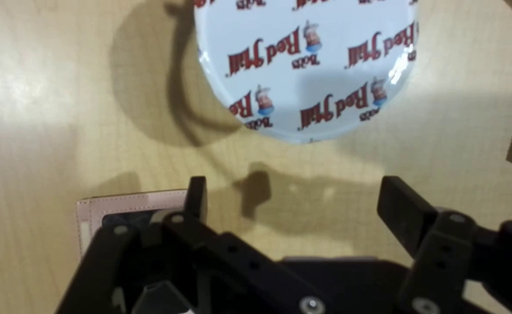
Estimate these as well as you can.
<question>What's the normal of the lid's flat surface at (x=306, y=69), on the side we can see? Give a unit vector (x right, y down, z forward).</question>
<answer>x=0.13, y=0.14, z=-0.98</answer>
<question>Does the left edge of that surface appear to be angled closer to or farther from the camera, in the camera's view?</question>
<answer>closer</answer>
